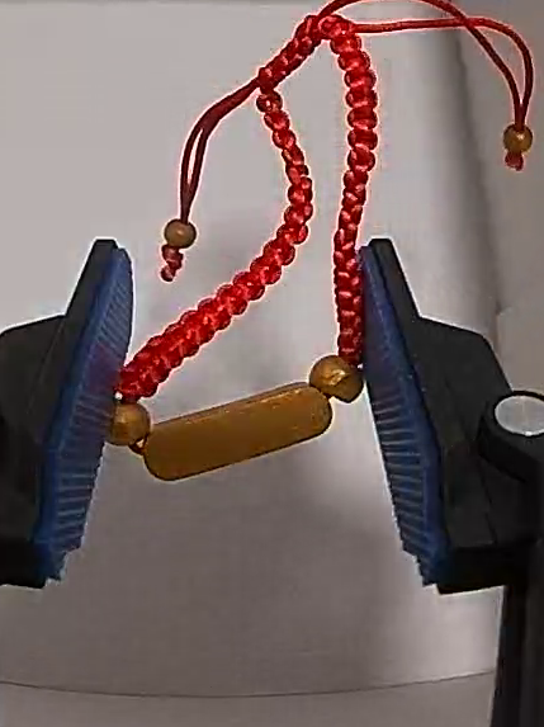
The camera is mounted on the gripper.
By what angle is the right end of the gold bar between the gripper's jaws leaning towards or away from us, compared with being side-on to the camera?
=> 3° away from us.
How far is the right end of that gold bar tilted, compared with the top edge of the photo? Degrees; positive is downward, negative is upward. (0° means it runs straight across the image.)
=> -17
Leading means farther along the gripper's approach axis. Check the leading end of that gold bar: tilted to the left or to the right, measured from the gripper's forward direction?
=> To the right.
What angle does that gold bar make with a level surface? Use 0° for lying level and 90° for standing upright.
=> 1°.
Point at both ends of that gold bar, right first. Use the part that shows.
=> (329, 402) and (143, 460)
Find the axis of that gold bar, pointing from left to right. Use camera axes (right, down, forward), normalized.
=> (0.94, -0.31, 0.12)
